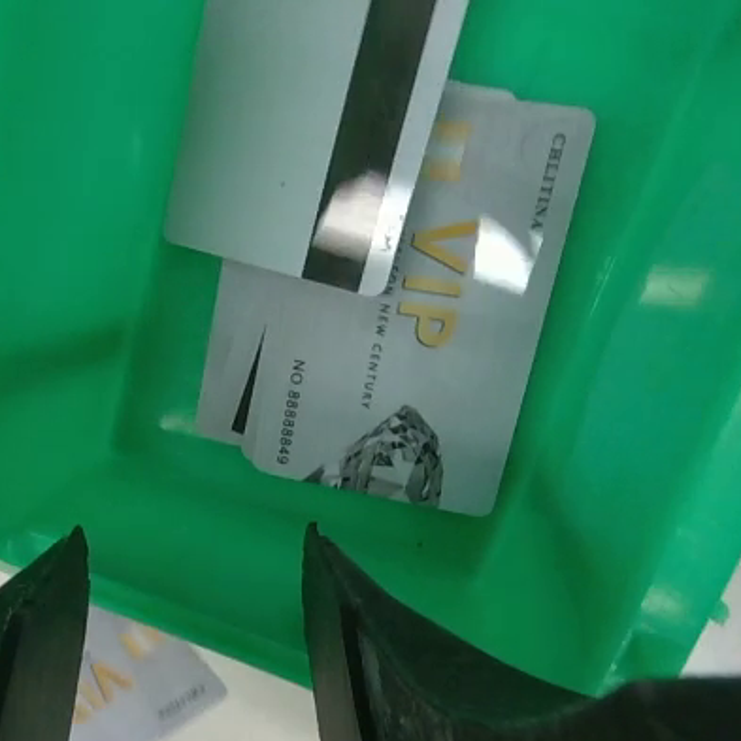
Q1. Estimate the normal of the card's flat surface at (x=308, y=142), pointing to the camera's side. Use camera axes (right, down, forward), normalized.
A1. x=-0.14, y=0.12, z=-0.98

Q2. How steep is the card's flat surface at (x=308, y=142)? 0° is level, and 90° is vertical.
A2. 4 deg.

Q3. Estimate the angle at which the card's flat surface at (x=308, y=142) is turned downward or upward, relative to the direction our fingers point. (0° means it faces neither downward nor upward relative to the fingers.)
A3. 36 deg upward.

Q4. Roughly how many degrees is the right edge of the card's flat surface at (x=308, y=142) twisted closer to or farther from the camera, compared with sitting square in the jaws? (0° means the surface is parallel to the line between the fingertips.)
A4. 19 deg closer to the camera.

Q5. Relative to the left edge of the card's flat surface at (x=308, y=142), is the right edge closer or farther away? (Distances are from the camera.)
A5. Closer.

